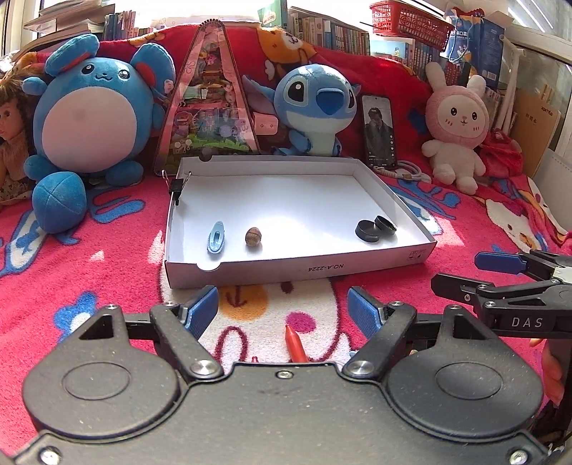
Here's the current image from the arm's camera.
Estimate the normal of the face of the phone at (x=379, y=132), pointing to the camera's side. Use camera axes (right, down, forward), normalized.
[0.19, 0.17, -0.97]

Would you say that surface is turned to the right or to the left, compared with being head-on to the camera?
Right

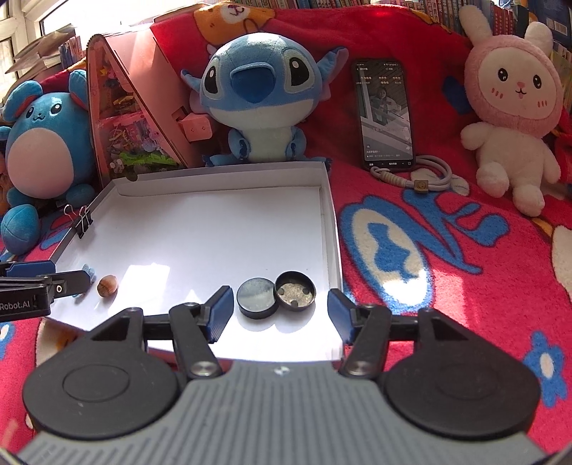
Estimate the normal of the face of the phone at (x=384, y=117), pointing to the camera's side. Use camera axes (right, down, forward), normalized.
[-0.17, 0.24, -0.95]

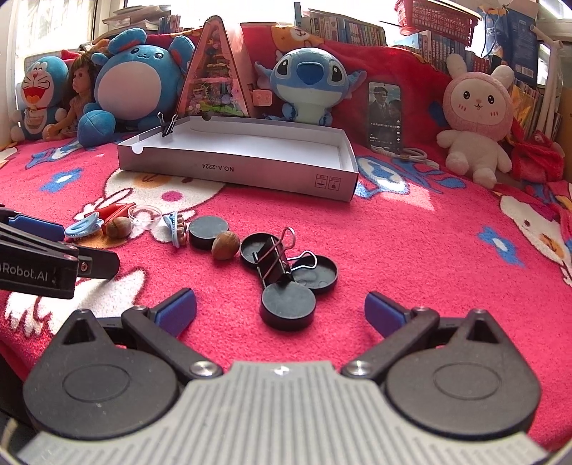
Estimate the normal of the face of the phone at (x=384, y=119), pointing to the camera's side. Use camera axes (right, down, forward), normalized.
[-0.15, 0.05, -0.99]

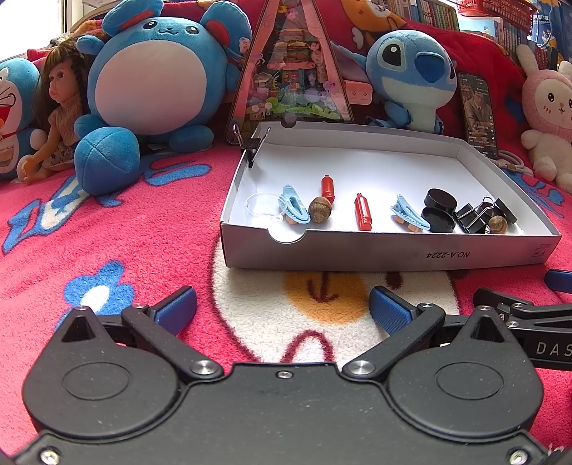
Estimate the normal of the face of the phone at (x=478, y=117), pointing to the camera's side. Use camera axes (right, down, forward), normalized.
[-0.10, 0.16, -0.98]

